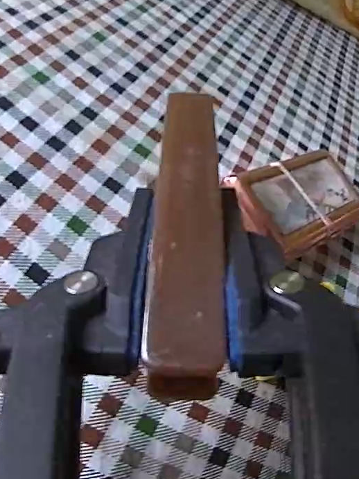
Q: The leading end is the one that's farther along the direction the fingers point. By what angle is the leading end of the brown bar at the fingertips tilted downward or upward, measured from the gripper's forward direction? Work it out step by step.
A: Ends: upper column 192, row 93; lower column 182, row 399
Axis, lower to upper (right, down, forward): [0.04, -0.77, 0.64]
Fingers: [0.00, -0.57, 0.82]
Result: upward by 15 degrees
